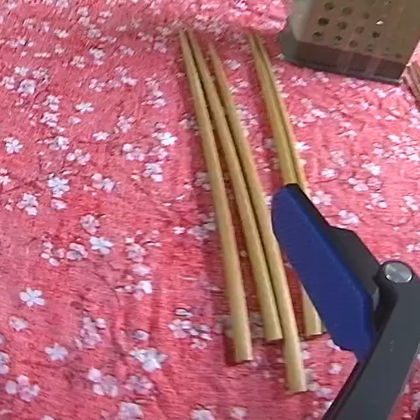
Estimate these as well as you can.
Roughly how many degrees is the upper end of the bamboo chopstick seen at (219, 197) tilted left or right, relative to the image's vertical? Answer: 11 degrees left
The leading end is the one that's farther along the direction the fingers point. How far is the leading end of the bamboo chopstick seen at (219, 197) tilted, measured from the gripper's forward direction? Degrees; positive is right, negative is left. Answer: 2
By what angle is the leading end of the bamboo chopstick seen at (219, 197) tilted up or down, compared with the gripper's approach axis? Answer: 22 degrees up
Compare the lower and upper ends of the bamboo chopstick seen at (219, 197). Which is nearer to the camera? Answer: Lower
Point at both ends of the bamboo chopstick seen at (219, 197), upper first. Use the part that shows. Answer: (181, 31) and (245, 361)
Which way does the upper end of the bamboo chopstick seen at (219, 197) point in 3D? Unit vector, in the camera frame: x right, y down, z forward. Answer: (-0.15, -0.82, 0.55)
